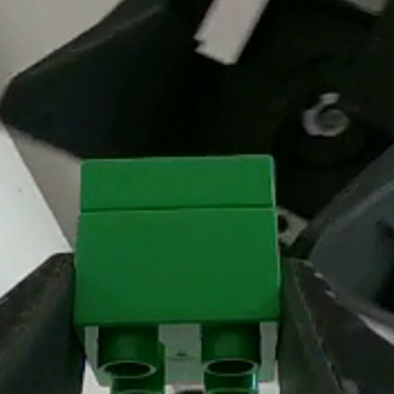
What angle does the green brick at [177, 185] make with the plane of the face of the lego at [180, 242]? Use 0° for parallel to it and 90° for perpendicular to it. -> 0°
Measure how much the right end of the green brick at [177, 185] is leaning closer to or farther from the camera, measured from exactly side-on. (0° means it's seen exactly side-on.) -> Closer to the camera by 2°
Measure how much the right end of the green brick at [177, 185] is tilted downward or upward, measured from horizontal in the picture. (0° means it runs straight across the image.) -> Upward by 2°
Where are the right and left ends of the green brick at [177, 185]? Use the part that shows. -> [273, 181] and [80, 189]
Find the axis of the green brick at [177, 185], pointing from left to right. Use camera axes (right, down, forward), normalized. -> (1.00, -0.04, -0.01)
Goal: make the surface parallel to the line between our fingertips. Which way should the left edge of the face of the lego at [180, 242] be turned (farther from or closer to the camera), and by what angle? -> Turn it farther from the camera by 1°
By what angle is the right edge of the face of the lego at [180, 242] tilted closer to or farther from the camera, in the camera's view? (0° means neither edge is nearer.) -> Closer to the camera by 3°
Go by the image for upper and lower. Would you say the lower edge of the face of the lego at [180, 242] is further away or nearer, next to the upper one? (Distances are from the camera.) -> Nearer
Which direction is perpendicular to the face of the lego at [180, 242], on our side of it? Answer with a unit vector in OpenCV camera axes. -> (-0.03, -0.44, -0.90)
